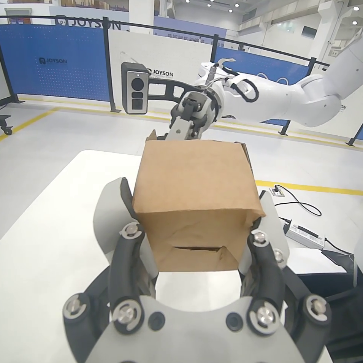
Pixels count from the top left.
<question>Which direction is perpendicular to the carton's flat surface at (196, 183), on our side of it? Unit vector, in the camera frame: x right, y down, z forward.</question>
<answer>[-0.02, -0.60, -0.80]</answer>
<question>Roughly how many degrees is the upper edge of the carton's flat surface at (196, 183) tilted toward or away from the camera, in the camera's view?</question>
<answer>36° away from the camera</answer>
